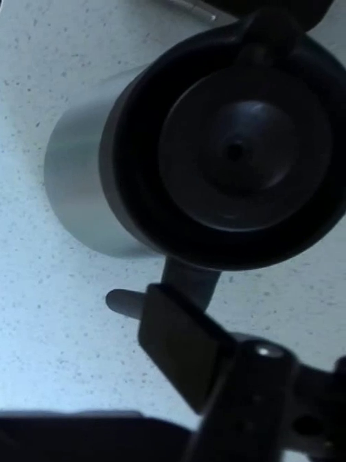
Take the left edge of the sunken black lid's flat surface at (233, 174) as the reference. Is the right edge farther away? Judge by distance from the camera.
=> yes
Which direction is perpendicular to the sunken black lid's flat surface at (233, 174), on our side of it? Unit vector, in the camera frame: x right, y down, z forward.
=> [0.35, 0.07, -0.93]
